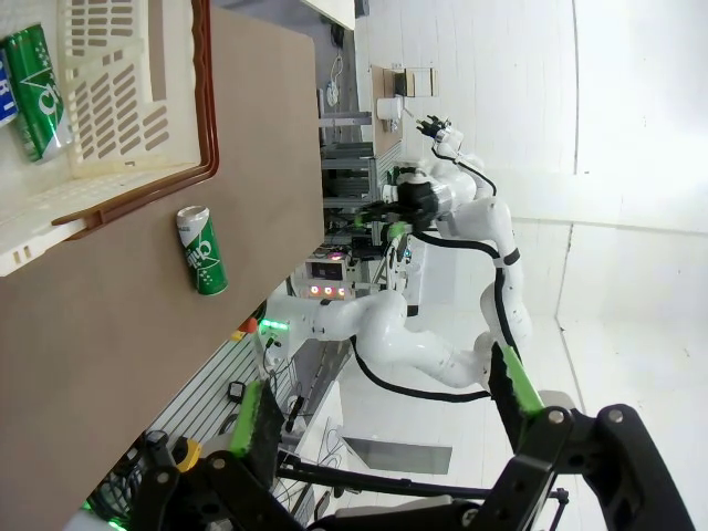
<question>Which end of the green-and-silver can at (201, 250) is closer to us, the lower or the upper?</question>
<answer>The upper end</answer>
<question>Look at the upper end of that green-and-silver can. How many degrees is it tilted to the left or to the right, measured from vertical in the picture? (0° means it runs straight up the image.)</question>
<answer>To the left by 16 degrees</answer>
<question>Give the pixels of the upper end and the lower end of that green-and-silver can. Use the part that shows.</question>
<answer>(189, 206) and (214, 294)</answer>
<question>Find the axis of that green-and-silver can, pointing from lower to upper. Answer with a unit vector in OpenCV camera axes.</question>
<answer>x=-0.09, y=-0.87, z=-0.48</answer>
